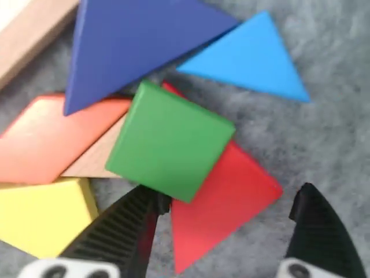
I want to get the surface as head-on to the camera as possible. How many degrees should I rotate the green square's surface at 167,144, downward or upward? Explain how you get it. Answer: Normal (right, down, forward): [0.01, 0.43, -0.90]
Result: Turn it up by 27 deg.
